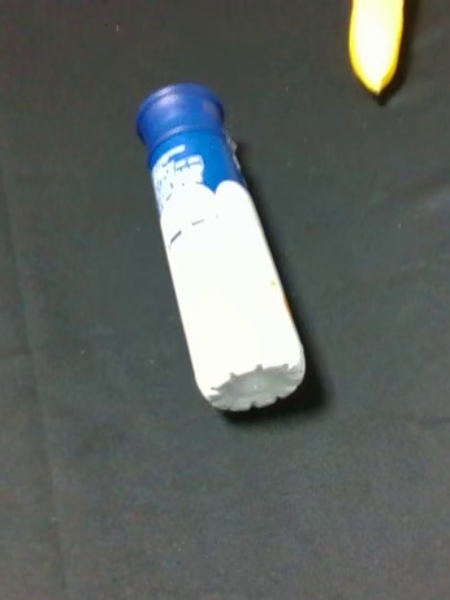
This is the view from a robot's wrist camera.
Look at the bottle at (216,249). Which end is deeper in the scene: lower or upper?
the upper end
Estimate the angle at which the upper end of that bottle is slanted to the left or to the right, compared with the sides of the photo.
to the left by 16°
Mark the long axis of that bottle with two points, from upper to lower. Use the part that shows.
(167,85) and (262,406)
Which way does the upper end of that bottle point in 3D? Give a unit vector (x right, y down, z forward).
[-0.24, -0.84, 0.49]
